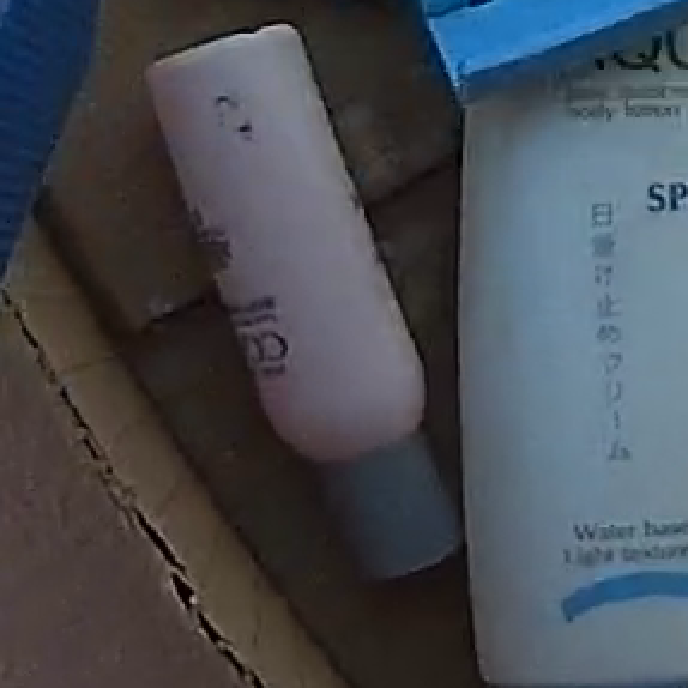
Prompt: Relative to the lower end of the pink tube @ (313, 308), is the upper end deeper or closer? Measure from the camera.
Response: Closer

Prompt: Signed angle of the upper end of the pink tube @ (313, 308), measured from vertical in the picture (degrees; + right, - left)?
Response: -19

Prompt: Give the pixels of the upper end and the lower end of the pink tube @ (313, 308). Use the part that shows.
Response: (223, 36) and (413, 575)

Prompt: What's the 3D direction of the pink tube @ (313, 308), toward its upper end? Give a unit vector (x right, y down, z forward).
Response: [-0.30, -0.93, -0.23]

